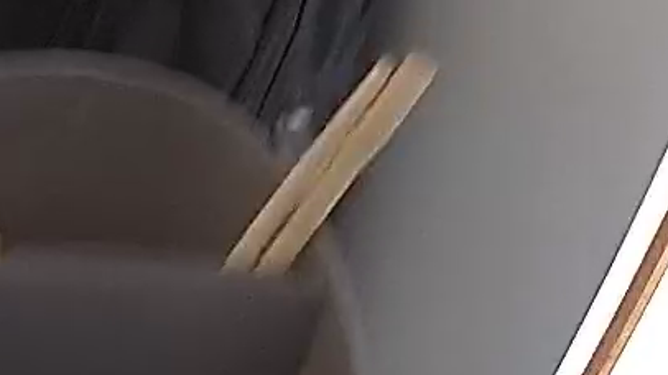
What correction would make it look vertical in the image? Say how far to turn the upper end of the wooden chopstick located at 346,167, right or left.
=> Turn it 36° left.
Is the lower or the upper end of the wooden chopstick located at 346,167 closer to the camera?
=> Upper.
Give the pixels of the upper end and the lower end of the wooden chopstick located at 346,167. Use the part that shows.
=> 426,57 and 265,277
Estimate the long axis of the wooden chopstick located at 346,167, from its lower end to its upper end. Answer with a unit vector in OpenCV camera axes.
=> x=0.58, y=-0.80, z=-0.16
